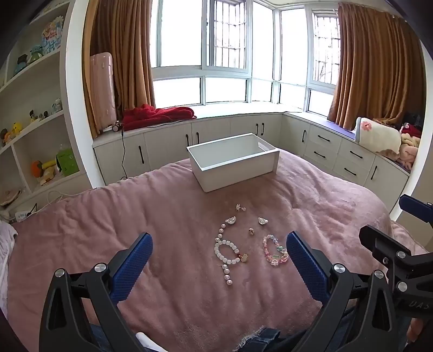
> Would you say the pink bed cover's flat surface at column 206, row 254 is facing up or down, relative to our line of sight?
up
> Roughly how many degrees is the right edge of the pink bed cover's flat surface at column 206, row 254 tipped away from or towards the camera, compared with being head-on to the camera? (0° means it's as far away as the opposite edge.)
5 degrees towards
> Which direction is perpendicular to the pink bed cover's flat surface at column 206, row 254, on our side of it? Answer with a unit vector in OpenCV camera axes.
x=-0.03, y=-0.83, z=-0.55
